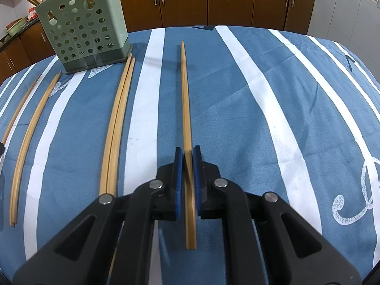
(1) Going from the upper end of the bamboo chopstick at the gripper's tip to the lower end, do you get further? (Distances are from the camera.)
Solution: no
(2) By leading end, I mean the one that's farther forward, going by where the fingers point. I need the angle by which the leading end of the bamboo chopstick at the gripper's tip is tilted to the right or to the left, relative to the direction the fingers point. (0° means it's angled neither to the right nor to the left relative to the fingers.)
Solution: left by 3°
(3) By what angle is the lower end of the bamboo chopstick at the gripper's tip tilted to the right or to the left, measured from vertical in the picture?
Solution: right by 3°
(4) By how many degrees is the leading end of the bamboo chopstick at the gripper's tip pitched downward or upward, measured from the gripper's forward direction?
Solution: up by 35°
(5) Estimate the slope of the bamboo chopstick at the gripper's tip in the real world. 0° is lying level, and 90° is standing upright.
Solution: 0°
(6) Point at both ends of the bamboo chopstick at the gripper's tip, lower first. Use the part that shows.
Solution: (192, 249) and (182, 41)
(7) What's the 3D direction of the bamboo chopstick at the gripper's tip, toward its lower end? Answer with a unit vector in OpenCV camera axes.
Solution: x=0.05, y=0.87, z=-0.50
